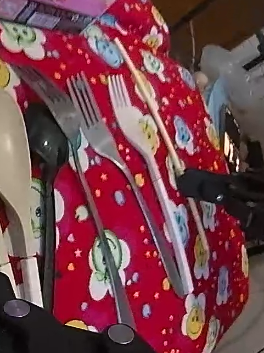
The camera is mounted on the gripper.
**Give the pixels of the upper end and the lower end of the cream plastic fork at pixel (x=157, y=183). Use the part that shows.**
(x=108, y=77) and (x=191, y=293)

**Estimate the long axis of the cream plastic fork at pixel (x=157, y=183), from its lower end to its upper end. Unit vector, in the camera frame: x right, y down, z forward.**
(-0.40, -0.92, 0.01)

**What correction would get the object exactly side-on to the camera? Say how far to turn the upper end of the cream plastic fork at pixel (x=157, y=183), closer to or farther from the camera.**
turn it farther from the camera by 3°

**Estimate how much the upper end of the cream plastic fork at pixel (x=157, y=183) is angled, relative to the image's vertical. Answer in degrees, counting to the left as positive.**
21

